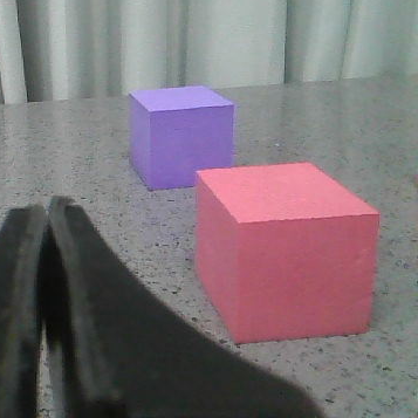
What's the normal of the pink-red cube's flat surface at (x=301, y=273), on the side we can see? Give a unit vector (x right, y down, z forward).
(0.27, 0.42, -0.86)
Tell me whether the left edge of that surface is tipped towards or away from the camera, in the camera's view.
Towards.
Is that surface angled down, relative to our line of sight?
Yes.
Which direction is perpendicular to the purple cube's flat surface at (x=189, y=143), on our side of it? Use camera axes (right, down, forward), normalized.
(0.33, 0.43, -0.84)
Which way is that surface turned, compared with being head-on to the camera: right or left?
Right.
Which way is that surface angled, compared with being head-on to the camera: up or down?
Down.
